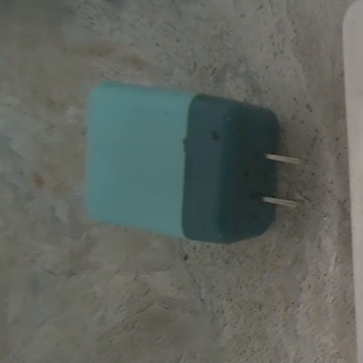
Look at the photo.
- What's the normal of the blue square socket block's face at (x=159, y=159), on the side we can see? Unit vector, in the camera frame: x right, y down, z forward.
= [-0.65, 0.05, -0.76]
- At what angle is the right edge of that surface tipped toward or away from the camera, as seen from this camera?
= toward by 42°
